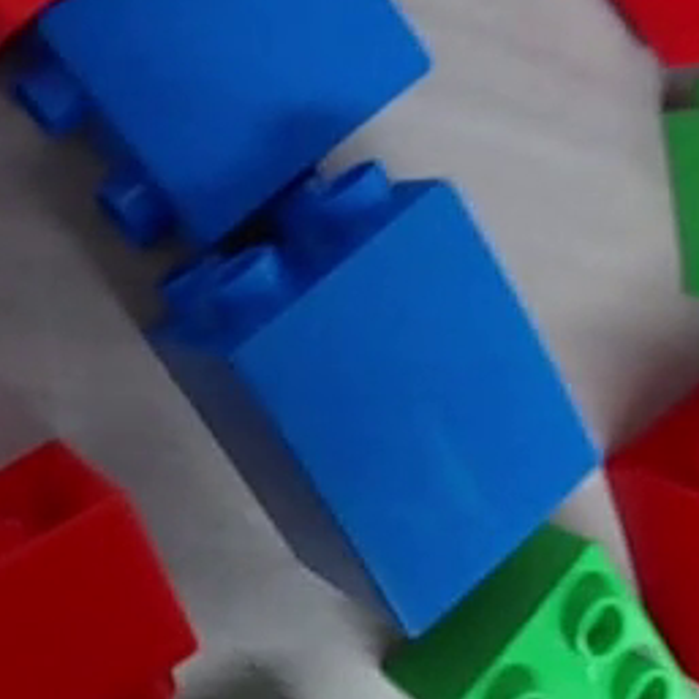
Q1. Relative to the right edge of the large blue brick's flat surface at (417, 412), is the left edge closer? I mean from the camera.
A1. Yes

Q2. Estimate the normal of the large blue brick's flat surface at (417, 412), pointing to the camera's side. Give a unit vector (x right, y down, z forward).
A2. x=0.44, y=0.07, z=-0.90

